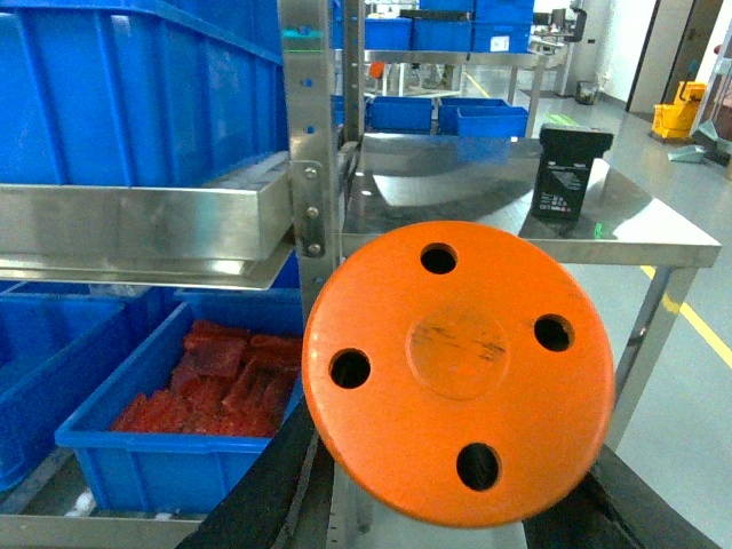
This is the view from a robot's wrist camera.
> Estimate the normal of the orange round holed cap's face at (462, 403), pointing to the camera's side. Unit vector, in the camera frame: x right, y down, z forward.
x=-0.02, y=-0.17, z=-0.99
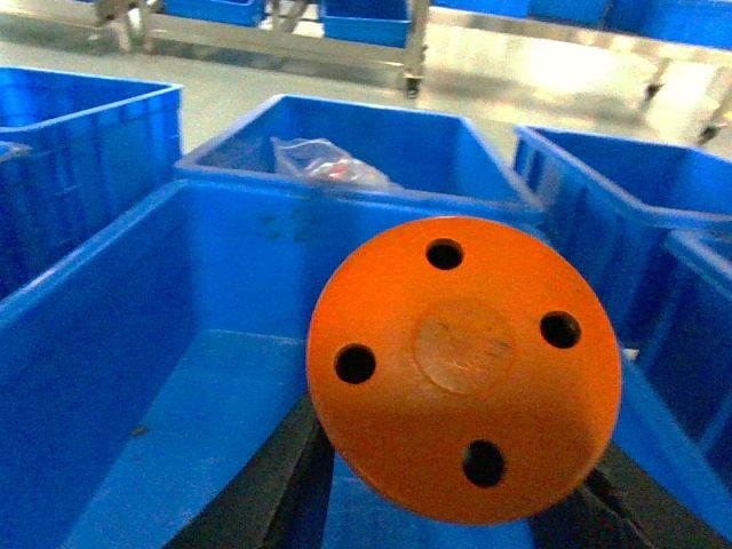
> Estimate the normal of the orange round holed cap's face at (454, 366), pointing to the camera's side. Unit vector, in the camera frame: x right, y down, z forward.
x=-0.12, y=-0.05, z=-0.99
